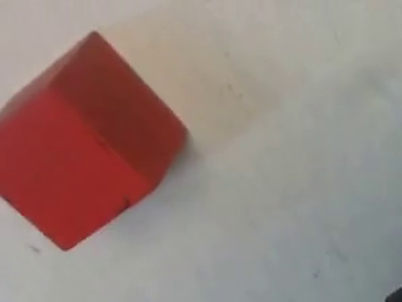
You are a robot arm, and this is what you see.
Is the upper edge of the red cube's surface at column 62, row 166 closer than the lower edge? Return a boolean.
true

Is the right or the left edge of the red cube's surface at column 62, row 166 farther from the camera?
the left edge

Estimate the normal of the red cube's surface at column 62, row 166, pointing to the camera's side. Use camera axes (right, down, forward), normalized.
[-0.21, 0.47, -0.86]

